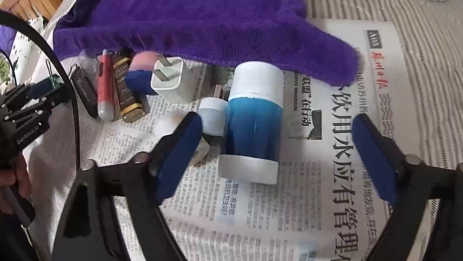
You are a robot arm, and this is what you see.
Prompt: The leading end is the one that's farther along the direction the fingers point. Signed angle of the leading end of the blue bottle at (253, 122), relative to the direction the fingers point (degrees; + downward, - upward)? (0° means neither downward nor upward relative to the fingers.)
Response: -42

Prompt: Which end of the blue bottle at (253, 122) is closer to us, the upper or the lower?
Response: lower

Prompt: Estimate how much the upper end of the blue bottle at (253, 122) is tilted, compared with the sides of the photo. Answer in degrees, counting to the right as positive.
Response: 7

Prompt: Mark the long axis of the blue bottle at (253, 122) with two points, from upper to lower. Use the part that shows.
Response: (262, 62) and (246, 183)

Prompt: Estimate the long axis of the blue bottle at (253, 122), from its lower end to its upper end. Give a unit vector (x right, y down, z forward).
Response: x=0.17, y=-0.96, z=0.21

